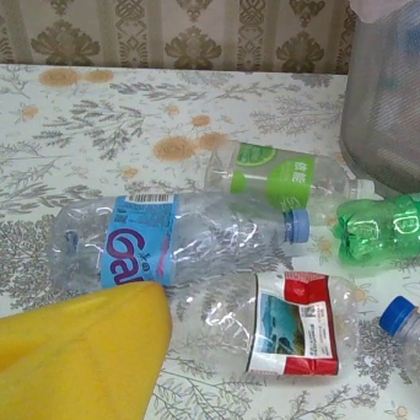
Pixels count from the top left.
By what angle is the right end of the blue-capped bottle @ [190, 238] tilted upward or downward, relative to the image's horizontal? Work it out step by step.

Ends: right [308, 236]; left [49, 240]
Result: up by 1 degree

